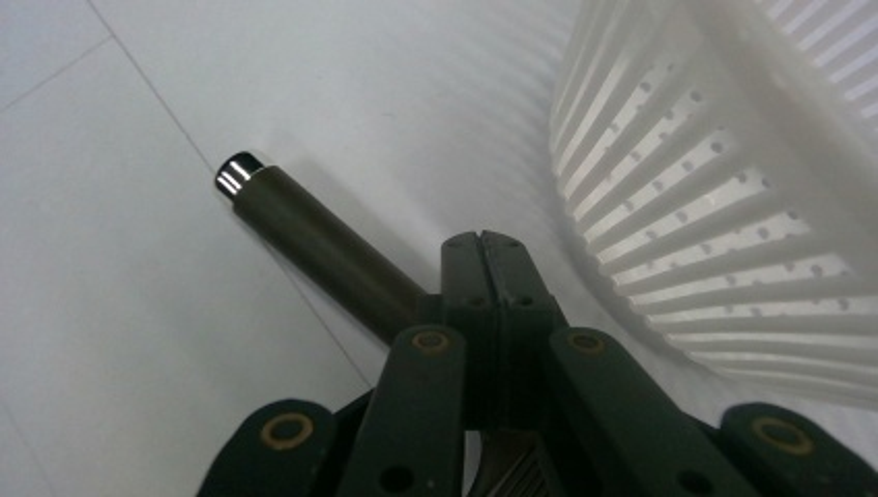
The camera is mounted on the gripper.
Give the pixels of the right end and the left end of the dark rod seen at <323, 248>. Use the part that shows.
<414, 324> and <224, 164>
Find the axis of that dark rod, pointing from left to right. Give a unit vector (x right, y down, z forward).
(0.77, 0.63, -0.07)
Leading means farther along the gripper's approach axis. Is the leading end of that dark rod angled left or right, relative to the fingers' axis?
Left.
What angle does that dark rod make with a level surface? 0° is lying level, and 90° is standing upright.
4 deg.
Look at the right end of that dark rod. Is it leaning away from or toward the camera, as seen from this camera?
Toward.
